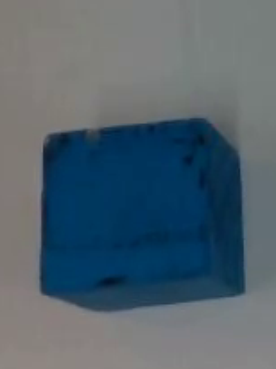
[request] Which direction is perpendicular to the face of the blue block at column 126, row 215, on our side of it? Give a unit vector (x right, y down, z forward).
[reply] (-0.27, -0.22, -0.94)
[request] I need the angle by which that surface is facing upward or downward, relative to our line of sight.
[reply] up by 12°
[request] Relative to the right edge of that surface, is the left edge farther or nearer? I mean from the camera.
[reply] farther
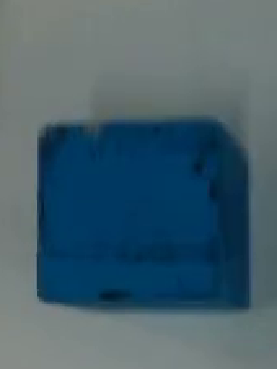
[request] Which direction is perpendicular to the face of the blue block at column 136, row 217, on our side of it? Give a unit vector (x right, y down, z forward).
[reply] (-0.23, -0.21, -0.95)
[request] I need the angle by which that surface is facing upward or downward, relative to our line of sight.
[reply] up by 11°
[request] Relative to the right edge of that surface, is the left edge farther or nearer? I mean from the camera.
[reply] farther
